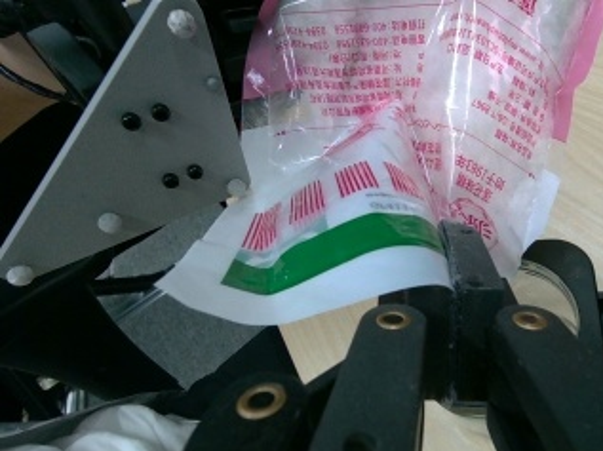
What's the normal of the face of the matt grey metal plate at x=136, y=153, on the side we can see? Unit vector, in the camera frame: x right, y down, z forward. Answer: (0.34, 0.68, -0.65)
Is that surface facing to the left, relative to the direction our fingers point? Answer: No
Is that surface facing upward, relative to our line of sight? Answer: No
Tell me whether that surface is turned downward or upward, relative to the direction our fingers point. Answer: Down
